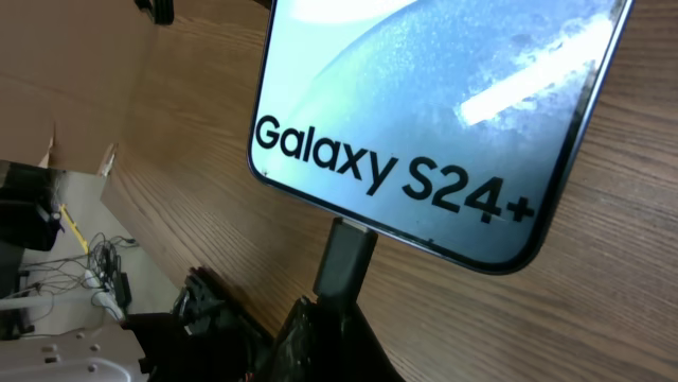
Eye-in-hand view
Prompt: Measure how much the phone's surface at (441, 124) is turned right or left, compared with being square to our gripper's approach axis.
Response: Left by 28°

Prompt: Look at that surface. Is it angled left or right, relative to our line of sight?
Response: Left

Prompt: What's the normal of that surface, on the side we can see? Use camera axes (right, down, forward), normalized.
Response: x=-0.45, y=0.05, z=-0.89

